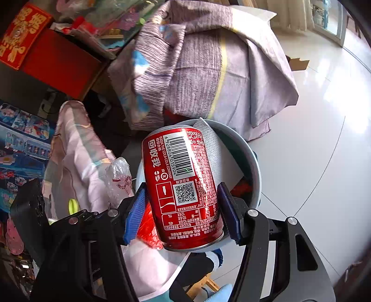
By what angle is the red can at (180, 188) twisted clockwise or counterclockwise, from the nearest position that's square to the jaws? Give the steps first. Ends: upper (169, 126); lower (193, 250)
Axis, lower to upper (right, down, forward): (-0.20, -0.94, 0.28)
Fingers: (-0.02, -0.26, 0.96)
Result: counterclockwise by 13 deg
